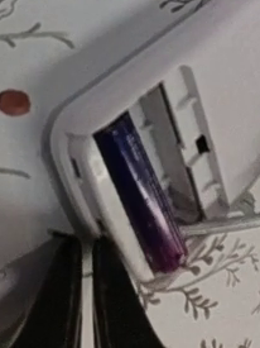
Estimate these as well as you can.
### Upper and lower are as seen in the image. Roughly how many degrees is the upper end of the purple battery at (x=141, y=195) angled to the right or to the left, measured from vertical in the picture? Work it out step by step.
Ends: upper (x=110, y=119); lower (x=172, y=271)
Result: 22 degrees to the left

